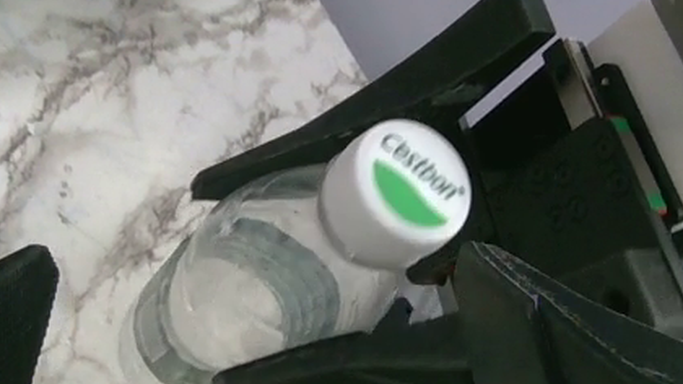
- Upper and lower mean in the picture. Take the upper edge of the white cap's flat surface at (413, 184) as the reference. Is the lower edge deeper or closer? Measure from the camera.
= Closer.
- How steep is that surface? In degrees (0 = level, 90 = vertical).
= 29°.
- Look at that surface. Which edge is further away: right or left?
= The right edge.
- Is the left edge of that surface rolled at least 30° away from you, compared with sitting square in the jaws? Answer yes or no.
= No.
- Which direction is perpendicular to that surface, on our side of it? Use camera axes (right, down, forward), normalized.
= x=0.32, y=-0.34, z=-0.89
